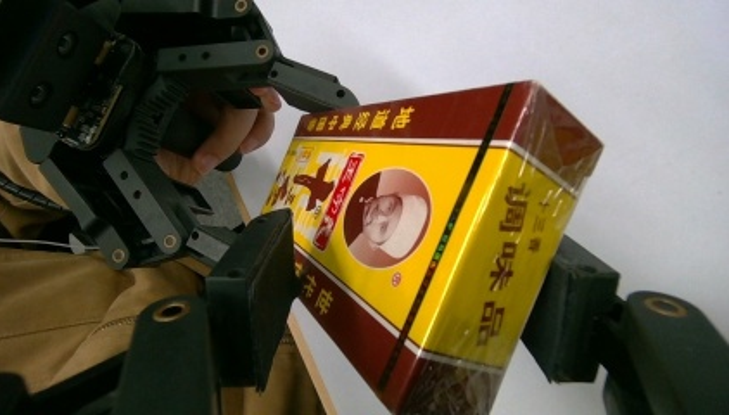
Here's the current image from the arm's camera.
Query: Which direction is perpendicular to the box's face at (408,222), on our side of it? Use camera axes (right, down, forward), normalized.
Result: (-0.79, -0.33, -0.52)
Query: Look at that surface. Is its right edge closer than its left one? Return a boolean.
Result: true
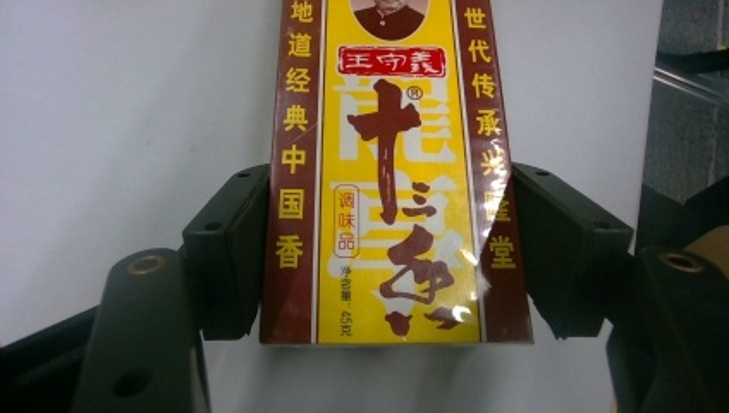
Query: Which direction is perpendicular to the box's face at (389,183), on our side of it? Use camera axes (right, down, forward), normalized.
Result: (0.08, -0.30, -0.95)
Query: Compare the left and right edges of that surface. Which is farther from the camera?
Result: right
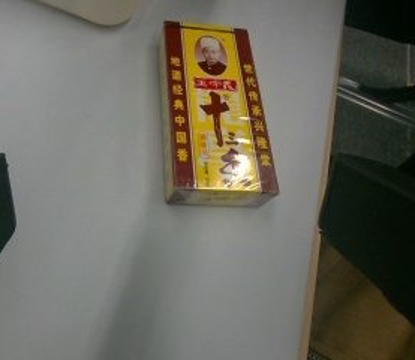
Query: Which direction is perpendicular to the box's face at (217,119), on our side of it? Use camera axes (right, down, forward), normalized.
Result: (0.31, -0.40, -0.87)
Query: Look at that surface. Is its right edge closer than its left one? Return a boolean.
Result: false
